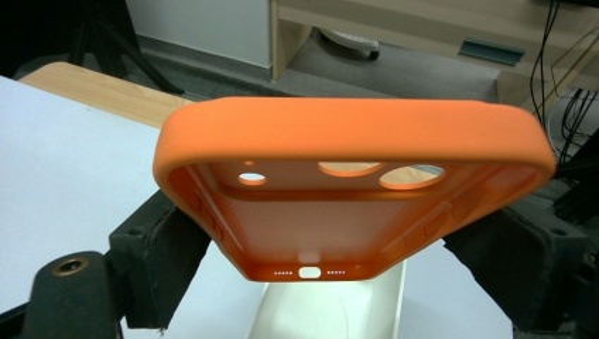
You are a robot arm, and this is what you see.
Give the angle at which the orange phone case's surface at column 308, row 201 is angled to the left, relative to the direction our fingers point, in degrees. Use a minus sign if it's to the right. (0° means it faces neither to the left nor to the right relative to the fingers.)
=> 0
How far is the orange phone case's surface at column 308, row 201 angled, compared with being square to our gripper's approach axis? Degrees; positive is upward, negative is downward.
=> -43
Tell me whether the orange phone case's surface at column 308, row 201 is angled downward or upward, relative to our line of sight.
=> Down
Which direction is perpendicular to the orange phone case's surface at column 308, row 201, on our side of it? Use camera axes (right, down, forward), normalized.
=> x=0.00, y=0.88, z=-0.48
